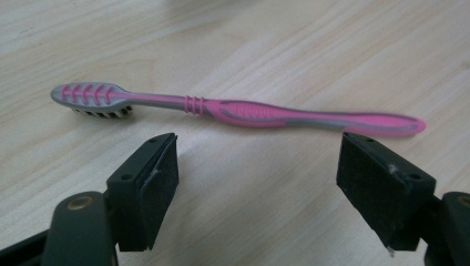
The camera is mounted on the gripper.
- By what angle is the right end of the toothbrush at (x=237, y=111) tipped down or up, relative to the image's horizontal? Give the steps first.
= Ends: right (x=424, y=130); left (x=51, y=94)
Result: 6 degrees down
